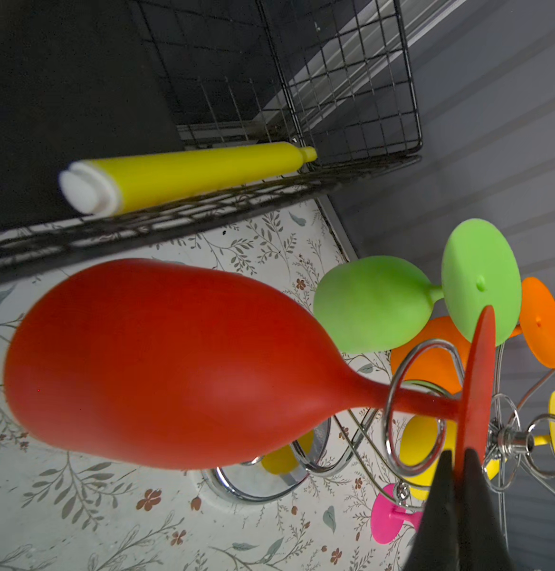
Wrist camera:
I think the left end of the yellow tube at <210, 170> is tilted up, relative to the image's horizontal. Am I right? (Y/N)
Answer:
N
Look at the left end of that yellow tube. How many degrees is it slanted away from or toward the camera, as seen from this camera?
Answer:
48° toward the camera.
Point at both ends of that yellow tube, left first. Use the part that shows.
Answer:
<65, 197> and <315, 150>
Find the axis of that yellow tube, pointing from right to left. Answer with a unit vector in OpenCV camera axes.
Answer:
(-0.57, 0.44, -0.69)
